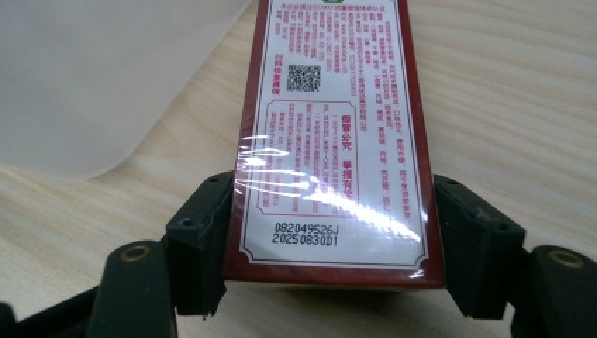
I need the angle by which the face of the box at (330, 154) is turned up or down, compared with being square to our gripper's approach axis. Up by 40°
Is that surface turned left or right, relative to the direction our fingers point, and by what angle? Left by 4°
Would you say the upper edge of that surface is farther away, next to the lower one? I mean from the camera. Yep
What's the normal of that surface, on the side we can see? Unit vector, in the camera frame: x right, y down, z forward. (-0.04, -0.38, -0.92)
